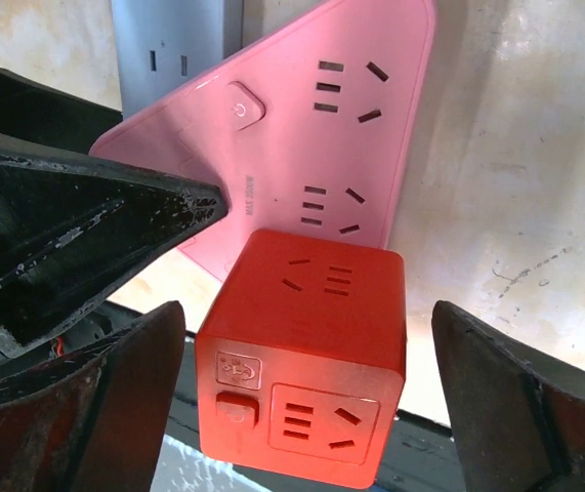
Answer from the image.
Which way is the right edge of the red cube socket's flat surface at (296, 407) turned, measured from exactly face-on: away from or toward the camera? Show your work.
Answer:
Normal (right, down, forward): x=-0.21, y=0.40, z=-0.89
Result: Toward.
